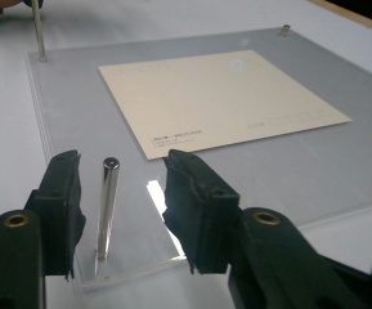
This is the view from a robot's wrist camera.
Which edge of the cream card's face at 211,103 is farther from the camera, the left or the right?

Right

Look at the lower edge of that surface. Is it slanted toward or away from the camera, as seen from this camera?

Toward

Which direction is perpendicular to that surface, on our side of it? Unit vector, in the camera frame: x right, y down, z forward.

(0.24, -0.69, -0.68)

